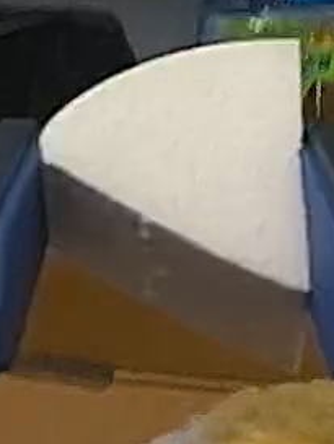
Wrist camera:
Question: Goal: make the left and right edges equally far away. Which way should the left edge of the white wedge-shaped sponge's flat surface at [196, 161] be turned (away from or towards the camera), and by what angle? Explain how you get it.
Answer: Normal (right, down, forward): [0.05, -0.66, -0.75]
Result: turn it 5 degrees away from the camera

